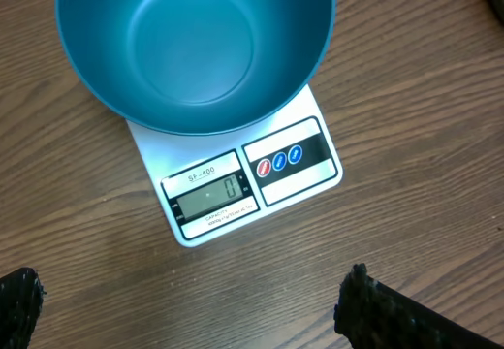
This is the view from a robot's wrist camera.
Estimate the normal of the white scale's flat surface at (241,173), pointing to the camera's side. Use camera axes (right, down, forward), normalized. x=0.22, y=0.03, z=-0.98
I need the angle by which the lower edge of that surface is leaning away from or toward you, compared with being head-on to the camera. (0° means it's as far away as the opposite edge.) 2° away.
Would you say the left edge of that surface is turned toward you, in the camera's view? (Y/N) Y
